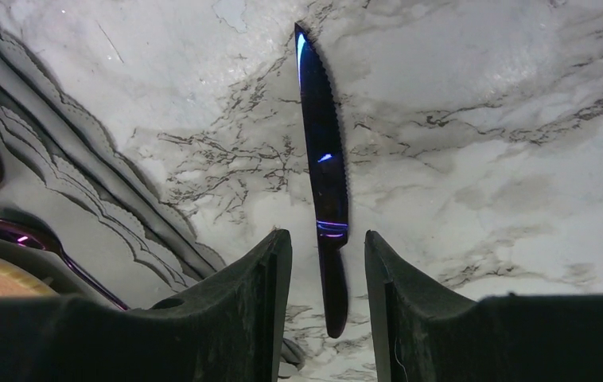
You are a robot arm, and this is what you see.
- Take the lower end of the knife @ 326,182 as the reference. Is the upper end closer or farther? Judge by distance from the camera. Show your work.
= Ends: upper 311,22; lower 341,337
Axis, lower to upper (right, down, forward): x=-0.12, y=-0.82, z=-0.55
Result: Closer
